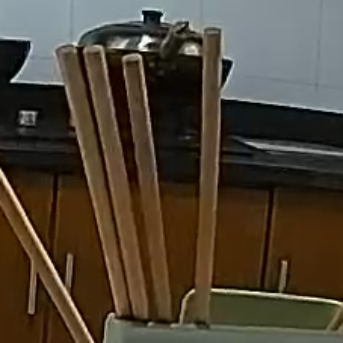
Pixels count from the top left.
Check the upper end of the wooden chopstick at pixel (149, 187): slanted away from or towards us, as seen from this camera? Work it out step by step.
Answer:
Ends: upper (132, 53); lower (163, 321)
Axis, lower to upper (right, down, forward): [-0.08, -0.88, -0.47]
Result: Towards.
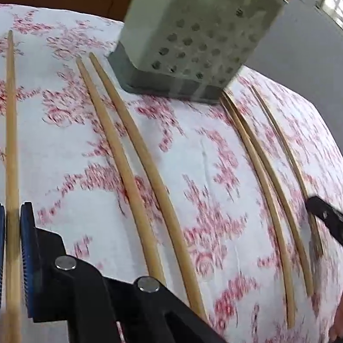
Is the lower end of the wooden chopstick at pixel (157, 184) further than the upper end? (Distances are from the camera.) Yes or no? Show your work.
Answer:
Ends: lower (200, 322); upper (90, 53)
Axis, upper to lower (right, down, forward): [0.42, 0.85, -0.32]
Result: No.
